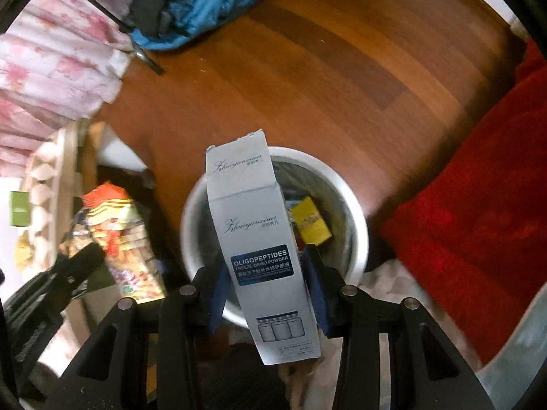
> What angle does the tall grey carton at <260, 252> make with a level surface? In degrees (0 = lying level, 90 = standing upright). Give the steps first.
Ends: upper <231, 136>; lower <293, 365>
Axis, lower to upper (right, down, forward): x=-0.25, y=-0.97, z=-0.01
Up: x=-0.25, y=-0.01, z=-0.97
Result: 5 deg.
